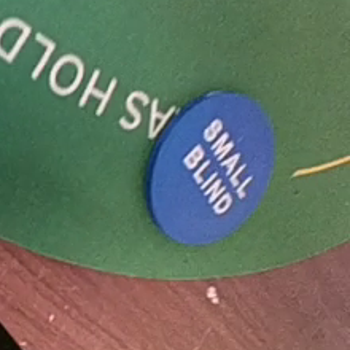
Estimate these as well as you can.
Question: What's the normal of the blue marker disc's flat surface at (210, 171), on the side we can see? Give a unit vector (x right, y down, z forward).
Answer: [0.53, 0.31, -0.79]

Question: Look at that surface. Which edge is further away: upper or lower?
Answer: the lower edge

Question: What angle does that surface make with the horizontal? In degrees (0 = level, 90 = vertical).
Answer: 2 degrees

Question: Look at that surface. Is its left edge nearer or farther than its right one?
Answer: nearer

